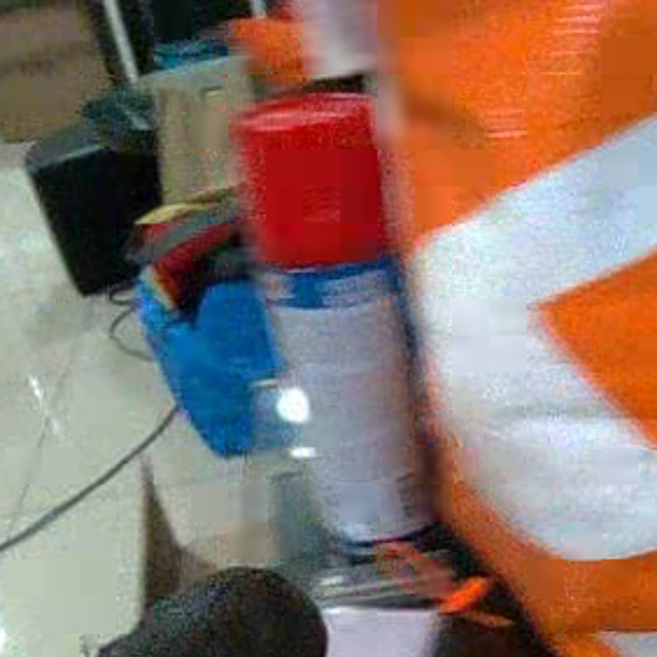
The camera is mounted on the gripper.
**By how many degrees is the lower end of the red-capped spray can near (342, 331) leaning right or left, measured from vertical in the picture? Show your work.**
Ends: lower (382, 541); upper (298, 96)
Result: Right by 11 deg

